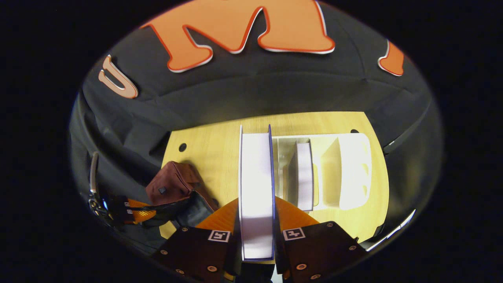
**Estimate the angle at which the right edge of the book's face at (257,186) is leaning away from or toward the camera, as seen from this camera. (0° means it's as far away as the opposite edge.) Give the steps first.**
Normal (right, down, forward): (-0.05, -0.41, -0.91)
Result: 0 deg

